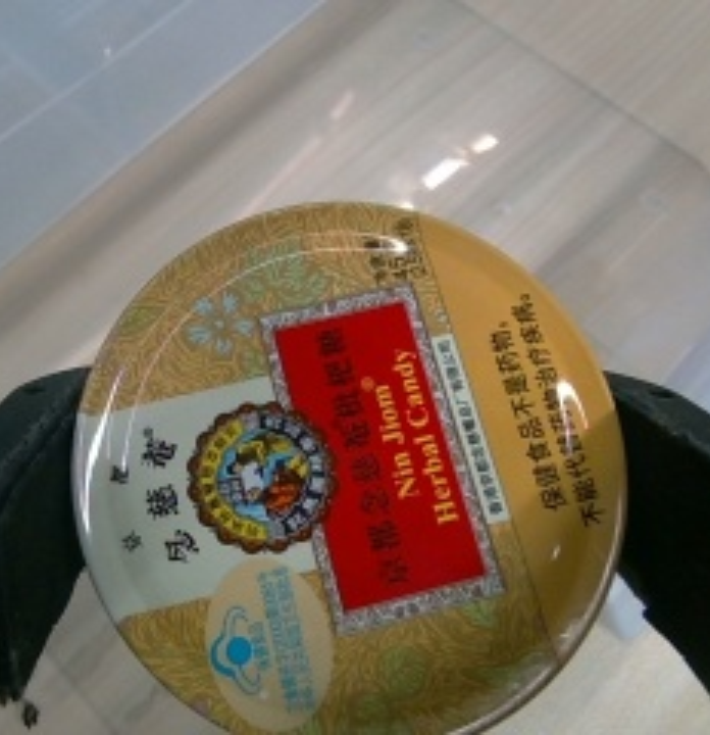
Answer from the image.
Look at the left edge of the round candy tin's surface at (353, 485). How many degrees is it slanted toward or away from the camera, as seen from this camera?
7° toward the camera.

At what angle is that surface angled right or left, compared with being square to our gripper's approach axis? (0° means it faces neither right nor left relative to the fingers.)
1° right.

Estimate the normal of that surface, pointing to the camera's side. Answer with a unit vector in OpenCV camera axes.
[0.13, -0.18, -0.98]

